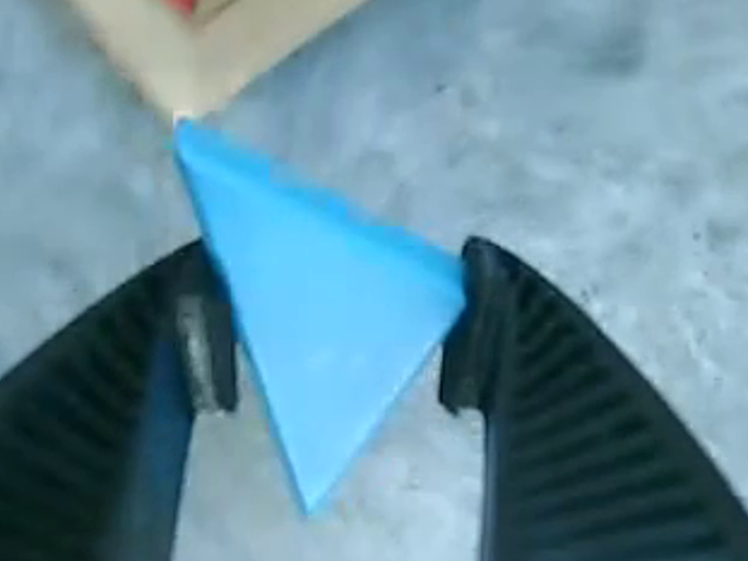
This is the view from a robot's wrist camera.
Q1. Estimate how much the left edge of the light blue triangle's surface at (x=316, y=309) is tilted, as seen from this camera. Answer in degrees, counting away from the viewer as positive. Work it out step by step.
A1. Normal (right, down, forward): [0.08, 0.08, -0.99]
Result: -2

